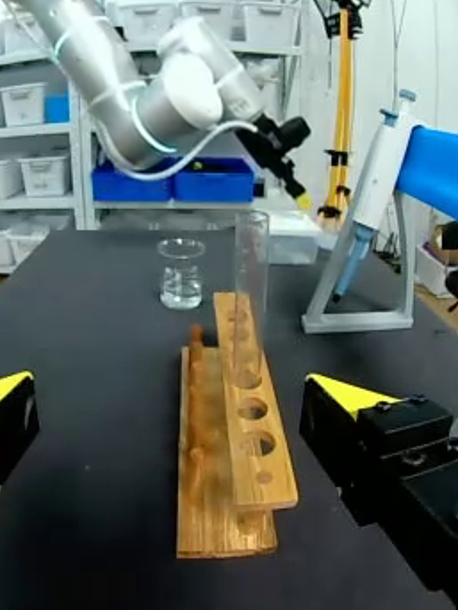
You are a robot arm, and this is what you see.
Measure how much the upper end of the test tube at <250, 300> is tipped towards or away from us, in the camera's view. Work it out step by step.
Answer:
Ends: upper <252, 213>; lower <245, 388>
Axis, lower to upper (right, down, forward): [0.01, -0.86, -0.51]
Result: 32° towards
